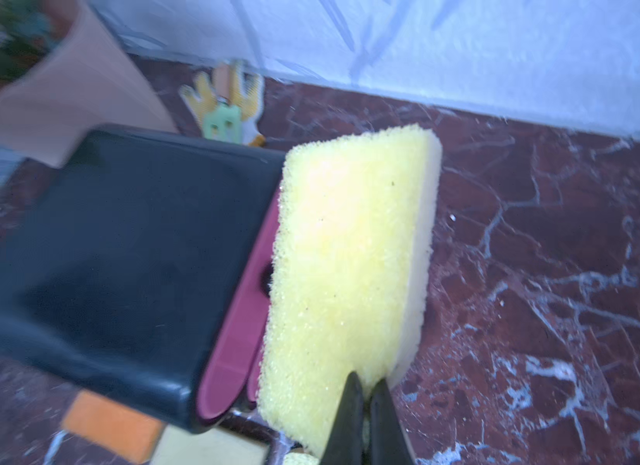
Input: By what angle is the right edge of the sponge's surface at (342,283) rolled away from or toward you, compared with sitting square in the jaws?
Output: 32° toward
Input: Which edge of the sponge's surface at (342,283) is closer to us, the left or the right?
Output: right
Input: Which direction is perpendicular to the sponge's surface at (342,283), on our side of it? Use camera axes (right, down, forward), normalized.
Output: (-0.67, -0.14, -0.73)
